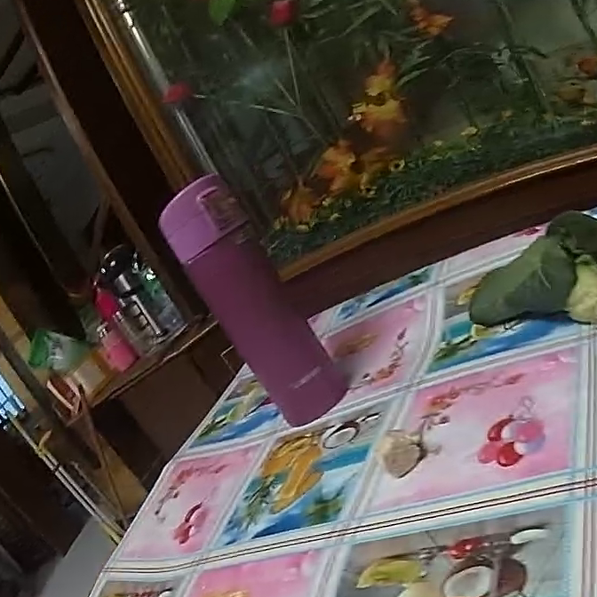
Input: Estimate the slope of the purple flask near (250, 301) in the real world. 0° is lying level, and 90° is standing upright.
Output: 88°.
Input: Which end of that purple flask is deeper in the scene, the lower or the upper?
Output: Lower.
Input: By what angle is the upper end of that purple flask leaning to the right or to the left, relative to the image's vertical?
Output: Left by 32°.
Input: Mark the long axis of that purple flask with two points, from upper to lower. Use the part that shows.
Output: (182, 189) and (324, 413)
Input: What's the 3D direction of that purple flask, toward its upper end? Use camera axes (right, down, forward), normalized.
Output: [-0.52, -0.83, -0.22]
